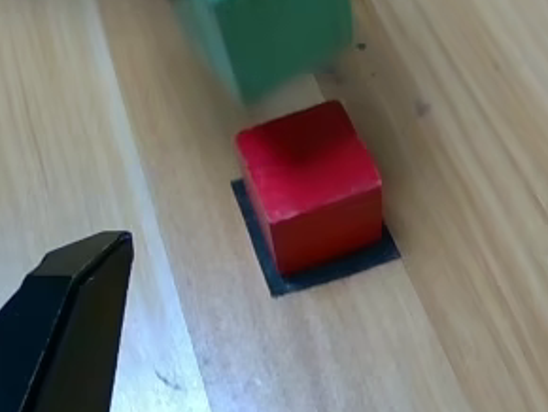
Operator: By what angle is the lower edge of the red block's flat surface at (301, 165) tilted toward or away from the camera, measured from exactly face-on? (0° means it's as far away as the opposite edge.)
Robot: Toward the camera by 34 deg.
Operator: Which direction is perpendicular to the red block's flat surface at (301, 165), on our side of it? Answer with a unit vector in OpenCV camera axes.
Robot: [-0.09, -0.51, -0.86]
